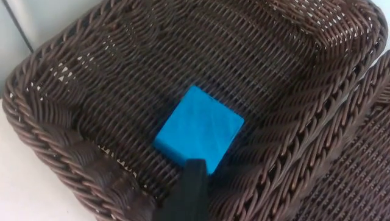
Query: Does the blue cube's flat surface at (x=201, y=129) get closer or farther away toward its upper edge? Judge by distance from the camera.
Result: Farther away.
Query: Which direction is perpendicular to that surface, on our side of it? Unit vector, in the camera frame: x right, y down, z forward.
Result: x=0.15, y=-0.20, z=-0.97
